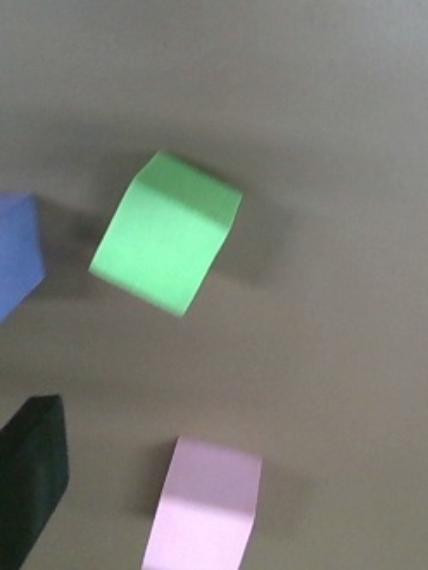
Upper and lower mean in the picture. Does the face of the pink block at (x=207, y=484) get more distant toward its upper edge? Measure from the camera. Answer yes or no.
Yes

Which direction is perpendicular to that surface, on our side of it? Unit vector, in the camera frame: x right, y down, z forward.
x=0.21, y=-0.87, z=-0.46

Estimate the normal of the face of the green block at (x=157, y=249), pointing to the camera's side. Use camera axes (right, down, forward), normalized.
x=-0.20, y=0.40, z=-0.90

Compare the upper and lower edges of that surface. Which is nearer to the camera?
Upper

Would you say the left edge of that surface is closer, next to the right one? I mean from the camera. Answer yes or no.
No

